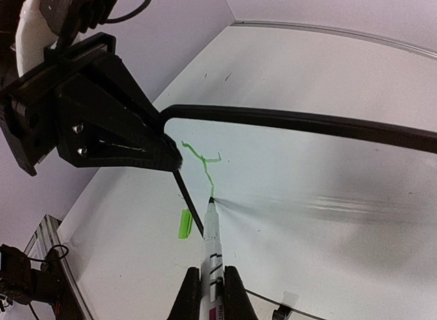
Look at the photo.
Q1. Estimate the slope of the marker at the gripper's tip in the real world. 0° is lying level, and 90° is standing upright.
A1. 26 degrees.

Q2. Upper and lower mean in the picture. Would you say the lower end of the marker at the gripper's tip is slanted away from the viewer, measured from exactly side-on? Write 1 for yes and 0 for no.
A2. 0

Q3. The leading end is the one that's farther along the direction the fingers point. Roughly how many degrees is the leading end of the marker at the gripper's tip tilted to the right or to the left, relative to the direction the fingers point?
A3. 0 degrees.

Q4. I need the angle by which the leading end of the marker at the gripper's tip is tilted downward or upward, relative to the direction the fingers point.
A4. 0 degrees.

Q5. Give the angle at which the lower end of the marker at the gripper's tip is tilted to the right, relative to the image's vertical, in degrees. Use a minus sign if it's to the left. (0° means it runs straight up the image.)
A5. 0

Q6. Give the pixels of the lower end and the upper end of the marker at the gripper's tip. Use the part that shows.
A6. [211, 319] and [212, 196]

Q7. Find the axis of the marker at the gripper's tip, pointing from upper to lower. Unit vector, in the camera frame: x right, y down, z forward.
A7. x=0.02, y=0.46, z=-0.89

